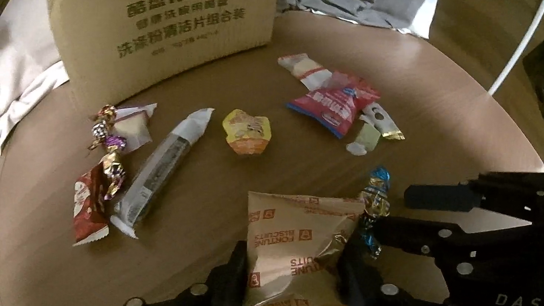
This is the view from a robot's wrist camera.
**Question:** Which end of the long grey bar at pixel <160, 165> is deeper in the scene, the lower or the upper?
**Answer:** The upper end

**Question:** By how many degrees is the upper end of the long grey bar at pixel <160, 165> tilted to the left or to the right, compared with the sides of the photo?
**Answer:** 37° to the right

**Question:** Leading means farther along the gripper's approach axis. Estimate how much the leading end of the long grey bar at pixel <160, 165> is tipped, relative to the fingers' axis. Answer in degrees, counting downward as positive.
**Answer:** -40

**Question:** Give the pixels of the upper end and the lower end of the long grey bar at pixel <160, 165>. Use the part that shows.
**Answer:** <210, 106> and <118, 229>

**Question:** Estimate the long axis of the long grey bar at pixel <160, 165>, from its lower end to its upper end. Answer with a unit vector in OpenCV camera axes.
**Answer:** (0.39, -0.69, 0.61)

